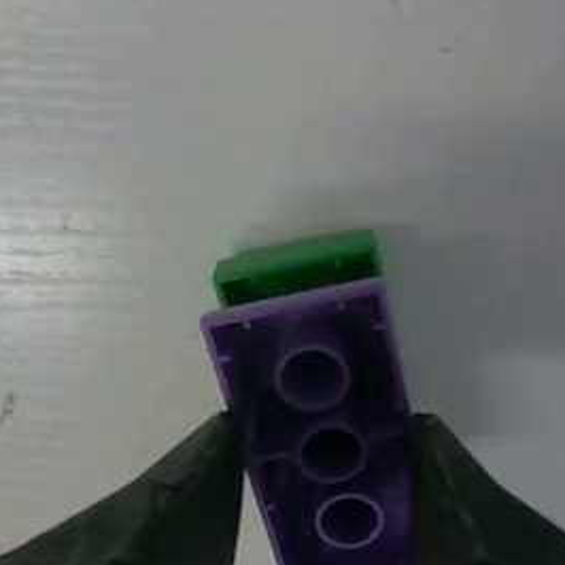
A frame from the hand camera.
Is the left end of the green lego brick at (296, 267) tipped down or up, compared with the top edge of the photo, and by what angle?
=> Down by 12 degrees.
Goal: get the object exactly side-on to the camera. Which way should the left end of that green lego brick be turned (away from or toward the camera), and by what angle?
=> Turn it toward the camera by 4 degrees.
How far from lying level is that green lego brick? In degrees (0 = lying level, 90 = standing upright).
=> 2 degrees.
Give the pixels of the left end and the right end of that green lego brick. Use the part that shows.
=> (213, 284) and (378, 250)
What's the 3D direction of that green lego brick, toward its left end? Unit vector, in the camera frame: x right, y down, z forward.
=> [-0.97, 0.21, 0.09]
